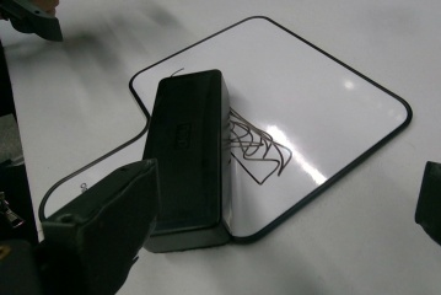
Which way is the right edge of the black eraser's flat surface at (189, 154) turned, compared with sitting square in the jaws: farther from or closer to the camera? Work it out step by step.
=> Normal (right, down, forward): (-0.25, -0.59, -0.77)
Line between the fingertips: (0.99, 0.01, -0.14)
Result: Closer
